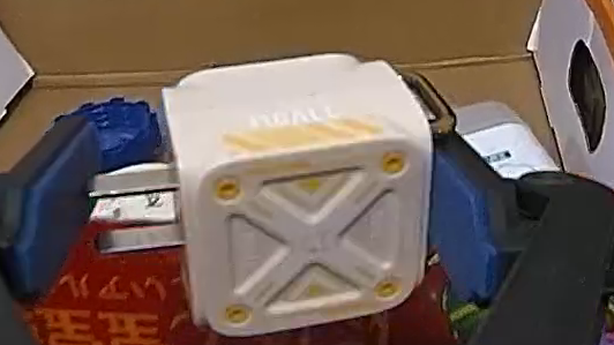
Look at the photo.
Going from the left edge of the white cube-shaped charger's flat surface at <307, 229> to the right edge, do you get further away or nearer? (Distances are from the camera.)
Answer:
further away
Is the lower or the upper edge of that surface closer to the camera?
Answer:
the upper edge
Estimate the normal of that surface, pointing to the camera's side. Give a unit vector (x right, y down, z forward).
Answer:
[0.16, 0.48, -0.87]
